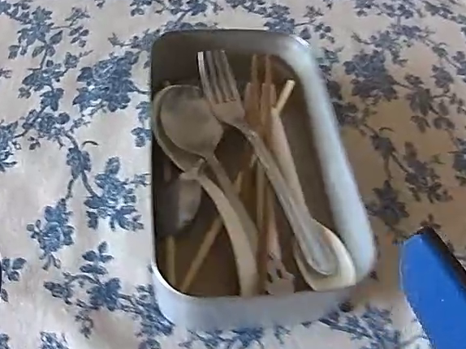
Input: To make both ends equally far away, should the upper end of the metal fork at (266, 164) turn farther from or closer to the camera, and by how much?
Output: Turn it closer to the camera by 21 deg
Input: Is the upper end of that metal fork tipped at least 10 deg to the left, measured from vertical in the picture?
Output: Yes
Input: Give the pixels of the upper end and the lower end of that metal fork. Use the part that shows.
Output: (198, 53) and (332, 274)
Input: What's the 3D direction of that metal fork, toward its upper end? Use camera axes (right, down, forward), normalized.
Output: x=-0.46, y=-0.82, z=0.34
